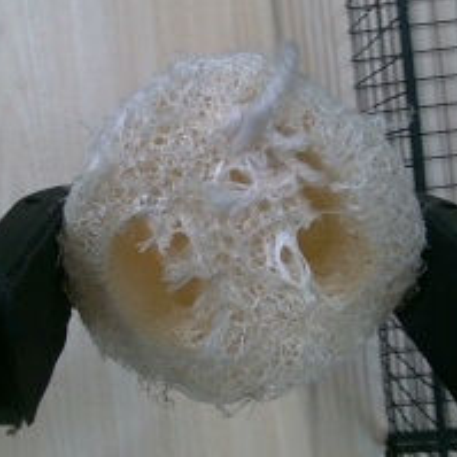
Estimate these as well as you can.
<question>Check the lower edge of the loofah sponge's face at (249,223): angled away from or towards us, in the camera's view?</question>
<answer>Away.</answer>
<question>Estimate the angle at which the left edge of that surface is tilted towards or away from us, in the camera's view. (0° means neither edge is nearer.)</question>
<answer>3 degrees towards.</answer>
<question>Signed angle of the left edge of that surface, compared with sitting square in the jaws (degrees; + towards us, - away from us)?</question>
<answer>-4</answer>
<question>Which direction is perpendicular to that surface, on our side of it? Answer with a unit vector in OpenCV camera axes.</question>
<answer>x=0.01, y=0.39, z=-0.92</answer>
